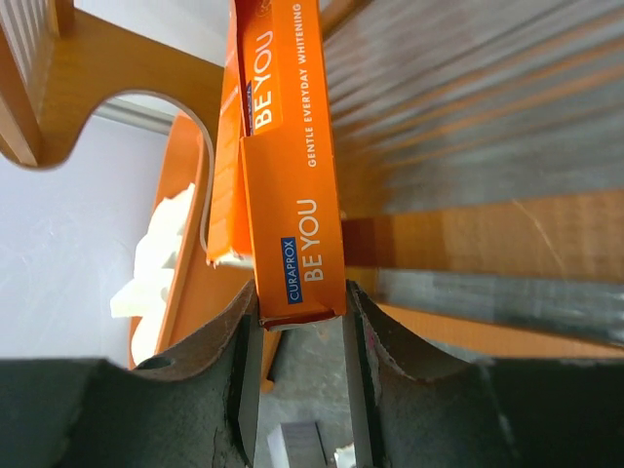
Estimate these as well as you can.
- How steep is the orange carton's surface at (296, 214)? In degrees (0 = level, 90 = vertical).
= 65 degrees
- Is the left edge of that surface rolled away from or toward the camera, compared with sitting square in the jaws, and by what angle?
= 6 degrees toward the camera
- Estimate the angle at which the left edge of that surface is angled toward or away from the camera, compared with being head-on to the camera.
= 4 degrees toward the camera
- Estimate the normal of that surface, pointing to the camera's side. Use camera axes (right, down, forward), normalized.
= [0.11, -0.06, -0.99]
